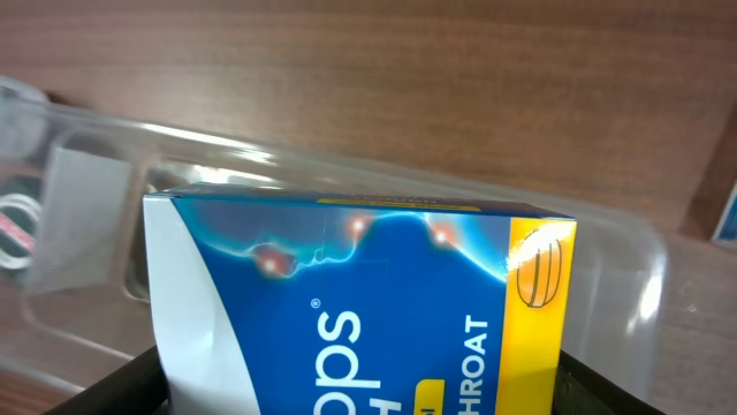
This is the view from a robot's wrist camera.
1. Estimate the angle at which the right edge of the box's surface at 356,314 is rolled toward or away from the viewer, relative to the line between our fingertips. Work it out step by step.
Normal (right, down, forward): x=0.01, y=0.09, z=-1.00
Line between the fingertips: x=1.00, y=0.01, z=0.00
Result: 1° away
